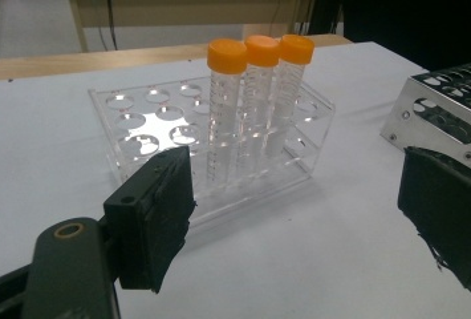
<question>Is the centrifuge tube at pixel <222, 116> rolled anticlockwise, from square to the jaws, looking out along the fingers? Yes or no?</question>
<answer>No</answer>
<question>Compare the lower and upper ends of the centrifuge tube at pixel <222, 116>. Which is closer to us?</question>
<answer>Upper</answer>
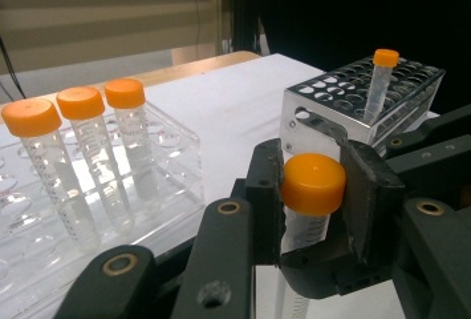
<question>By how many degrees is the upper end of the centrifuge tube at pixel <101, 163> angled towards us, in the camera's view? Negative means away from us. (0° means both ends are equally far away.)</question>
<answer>36</answer>
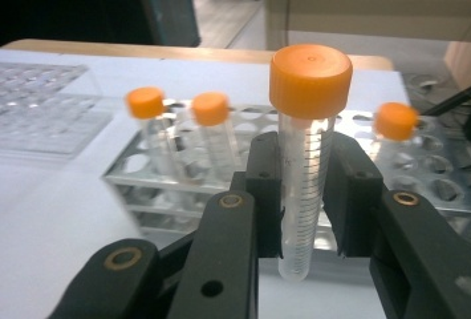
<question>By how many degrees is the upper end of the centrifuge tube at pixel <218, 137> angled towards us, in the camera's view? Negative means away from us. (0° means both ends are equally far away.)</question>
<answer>39</answer>
